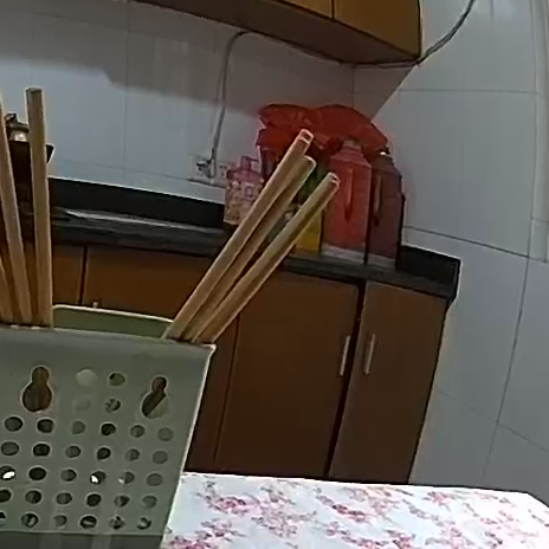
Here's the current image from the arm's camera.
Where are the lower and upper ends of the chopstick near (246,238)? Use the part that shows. (172,339) and (315,135)
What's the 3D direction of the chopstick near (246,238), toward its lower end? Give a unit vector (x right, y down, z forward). x=-0.60, y=0.75, z=0.26
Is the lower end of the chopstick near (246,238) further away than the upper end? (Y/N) Y
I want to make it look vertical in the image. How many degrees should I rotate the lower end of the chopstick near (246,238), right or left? Turn it 35° right
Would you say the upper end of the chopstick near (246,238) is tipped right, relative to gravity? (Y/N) Y
